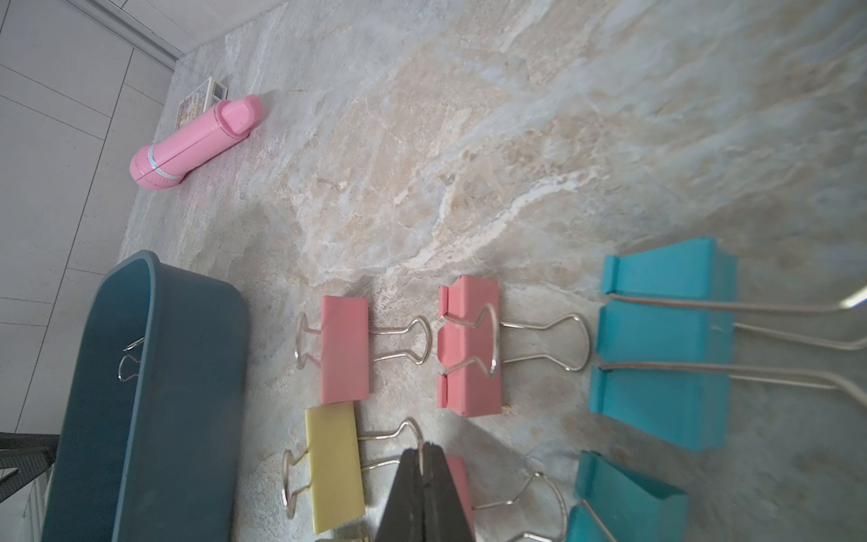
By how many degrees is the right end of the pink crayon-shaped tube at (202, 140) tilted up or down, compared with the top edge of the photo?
Up by 34 degrees.
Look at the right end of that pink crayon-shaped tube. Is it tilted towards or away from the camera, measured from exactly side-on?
Towards.
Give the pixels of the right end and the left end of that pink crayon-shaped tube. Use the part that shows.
(260, 100) and (137, 183)
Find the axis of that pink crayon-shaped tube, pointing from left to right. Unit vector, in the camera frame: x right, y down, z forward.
[0.89, -0.12, -0.44]
